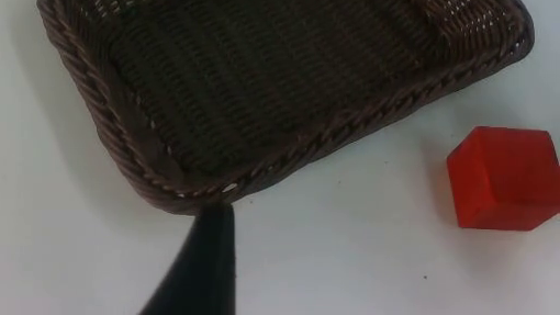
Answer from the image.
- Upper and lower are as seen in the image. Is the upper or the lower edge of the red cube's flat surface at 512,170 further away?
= The upper edge
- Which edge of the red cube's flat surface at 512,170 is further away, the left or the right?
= The right edge
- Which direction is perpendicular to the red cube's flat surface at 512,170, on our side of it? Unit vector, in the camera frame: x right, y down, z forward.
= (0.17, -0.38, -0.91)
